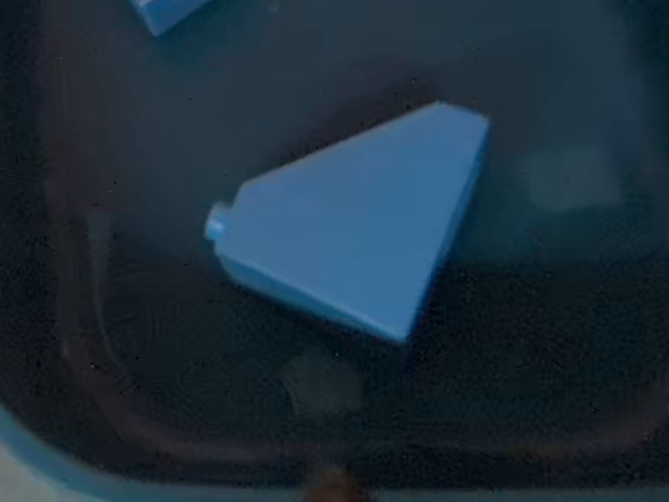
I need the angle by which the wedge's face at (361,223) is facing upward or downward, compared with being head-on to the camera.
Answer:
16° up
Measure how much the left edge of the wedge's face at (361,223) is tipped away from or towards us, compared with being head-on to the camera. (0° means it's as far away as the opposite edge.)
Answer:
0°
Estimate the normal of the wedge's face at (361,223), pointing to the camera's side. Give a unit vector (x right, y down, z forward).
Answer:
(-0.02, -0.25, -0.97)
